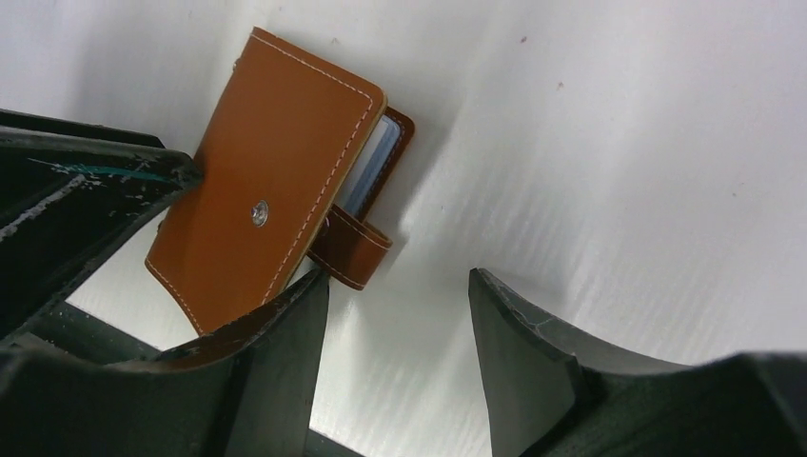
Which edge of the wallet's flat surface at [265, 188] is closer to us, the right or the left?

right

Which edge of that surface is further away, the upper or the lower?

upper

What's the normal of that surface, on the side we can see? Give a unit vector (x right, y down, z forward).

[-0.55, -0.10, -0.83]

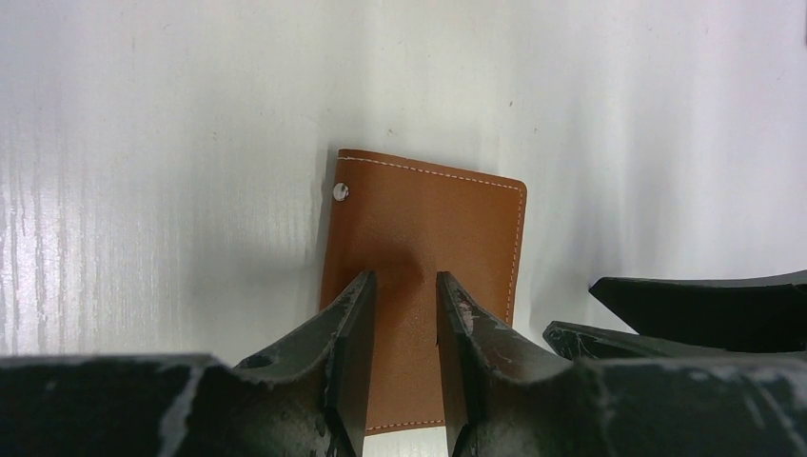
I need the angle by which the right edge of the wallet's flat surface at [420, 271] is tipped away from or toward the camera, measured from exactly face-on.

away by 26°

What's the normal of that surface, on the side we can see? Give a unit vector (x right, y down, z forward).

[0.39, 0.06, -0.92]

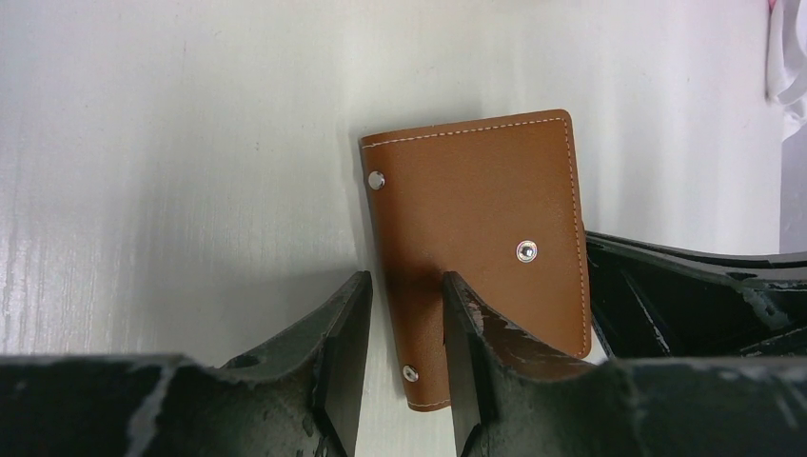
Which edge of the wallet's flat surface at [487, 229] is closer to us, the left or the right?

left

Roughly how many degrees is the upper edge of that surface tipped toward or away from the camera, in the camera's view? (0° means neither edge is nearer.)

toward by 6°

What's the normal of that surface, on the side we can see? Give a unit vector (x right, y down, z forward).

[0.24, 0.09, -0.97]

